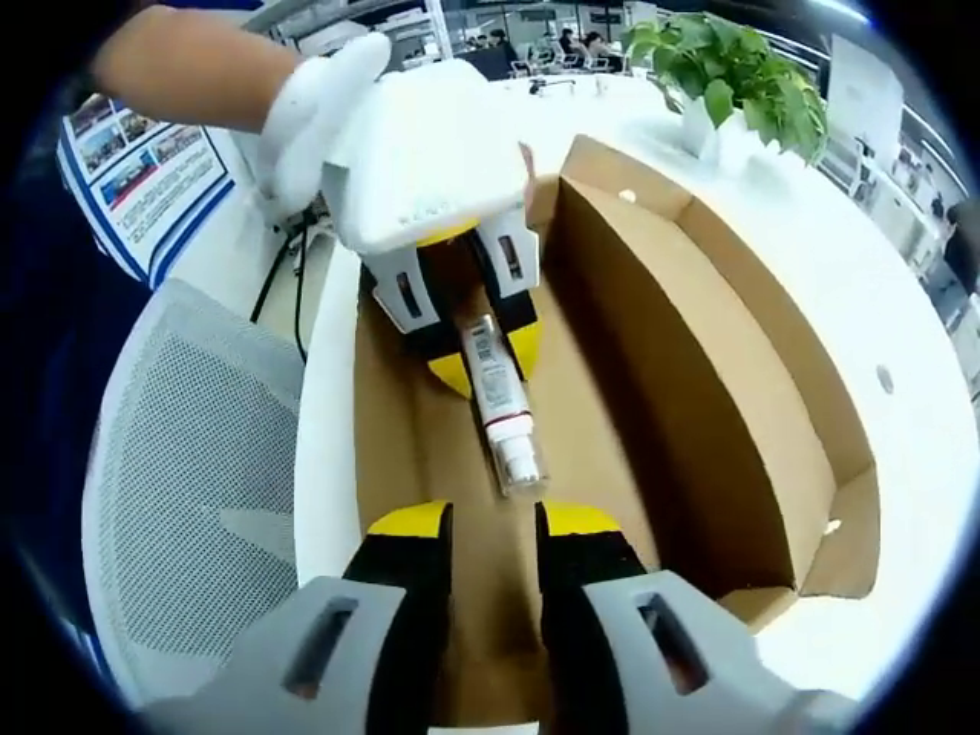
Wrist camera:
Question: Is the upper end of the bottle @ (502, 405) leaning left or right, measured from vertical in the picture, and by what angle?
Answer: 16 degrees left

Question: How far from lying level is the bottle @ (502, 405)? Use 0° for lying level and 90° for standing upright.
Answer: 5 degrees

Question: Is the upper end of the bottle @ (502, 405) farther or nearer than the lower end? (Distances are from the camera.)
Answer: Farther

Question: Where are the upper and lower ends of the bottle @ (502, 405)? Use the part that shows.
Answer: (476, 318) and (528, 493)

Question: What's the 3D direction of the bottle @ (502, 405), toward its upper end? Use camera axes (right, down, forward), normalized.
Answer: x=-0.25, y=-0.85, z=0.47

